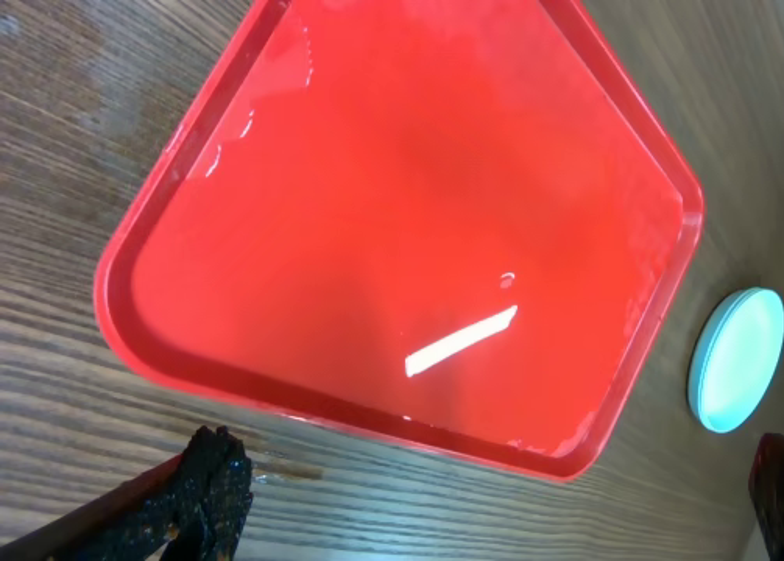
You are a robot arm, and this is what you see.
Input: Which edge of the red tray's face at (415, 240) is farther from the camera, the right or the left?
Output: right
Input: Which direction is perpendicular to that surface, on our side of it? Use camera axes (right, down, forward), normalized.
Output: (0.47, 0.24, -0.85)
